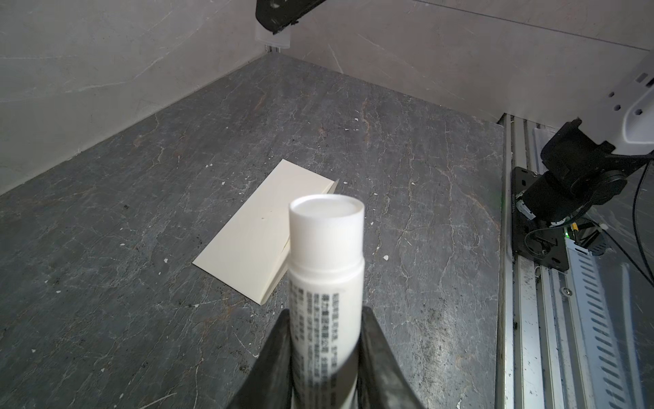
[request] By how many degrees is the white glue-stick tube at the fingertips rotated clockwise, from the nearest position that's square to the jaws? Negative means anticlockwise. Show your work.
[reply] Ends: upper (325, 194); lower (325, 408)
Axis, lower to upper (right, down, forward): x=0.00, y=-0.97, z=-0.25
Fingers: x=-0.01, y=-0.49, z=0.87
Result: 0
